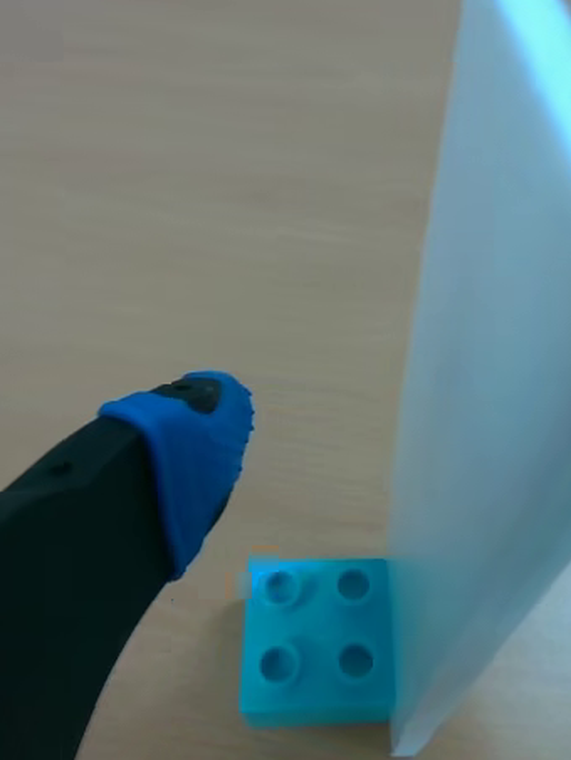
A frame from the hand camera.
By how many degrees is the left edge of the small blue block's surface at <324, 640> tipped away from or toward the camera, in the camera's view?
Away from the camera by 4°.
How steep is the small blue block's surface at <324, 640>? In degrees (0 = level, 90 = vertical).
6°.
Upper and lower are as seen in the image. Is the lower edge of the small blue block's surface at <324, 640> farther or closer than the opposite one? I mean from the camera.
Closer.
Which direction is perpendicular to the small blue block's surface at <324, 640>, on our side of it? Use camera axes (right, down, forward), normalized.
x=-0.12, y=-0.53, z=-0.84
